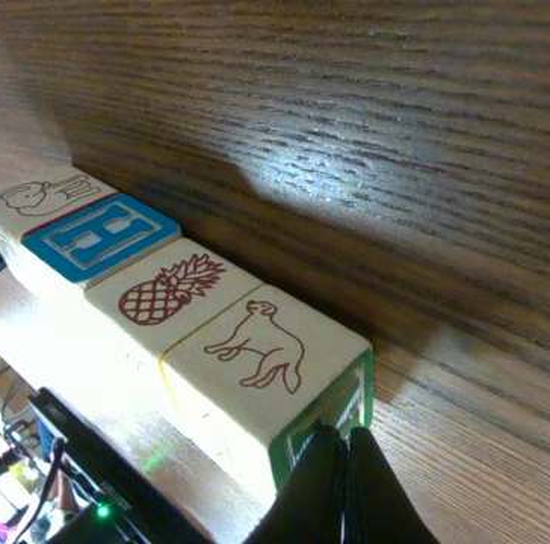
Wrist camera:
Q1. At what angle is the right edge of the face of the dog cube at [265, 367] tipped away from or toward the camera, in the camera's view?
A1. 7 deg toward the camera.

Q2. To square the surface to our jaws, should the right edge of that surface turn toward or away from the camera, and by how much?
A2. 0 deg.

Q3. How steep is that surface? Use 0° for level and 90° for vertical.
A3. 89 deg.

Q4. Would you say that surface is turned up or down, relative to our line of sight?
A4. Up.

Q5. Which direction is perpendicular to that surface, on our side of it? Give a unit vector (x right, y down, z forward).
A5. [-0.08, -0.78, -0.62]

